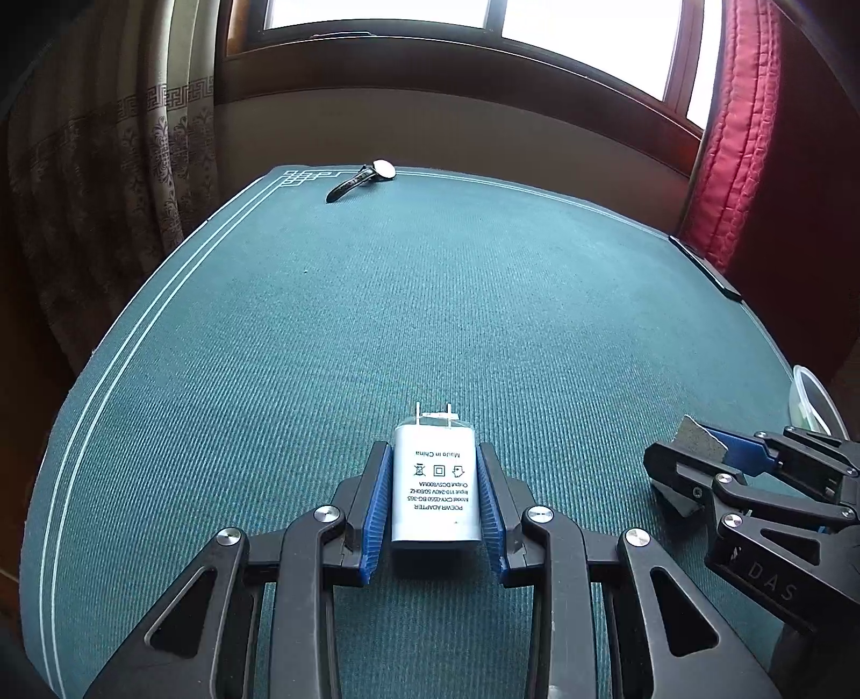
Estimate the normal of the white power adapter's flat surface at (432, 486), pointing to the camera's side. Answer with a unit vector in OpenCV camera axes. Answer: [0.10, -0.65, -0.75]
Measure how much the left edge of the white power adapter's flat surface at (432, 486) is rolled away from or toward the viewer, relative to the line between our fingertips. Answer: toward by 5 deg
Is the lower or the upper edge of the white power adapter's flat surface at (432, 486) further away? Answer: upper
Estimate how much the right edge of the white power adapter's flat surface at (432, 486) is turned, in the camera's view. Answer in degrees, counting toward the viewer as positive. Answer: -7
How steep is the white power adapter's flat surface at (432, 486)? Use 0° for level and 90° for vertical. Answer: 4 deg
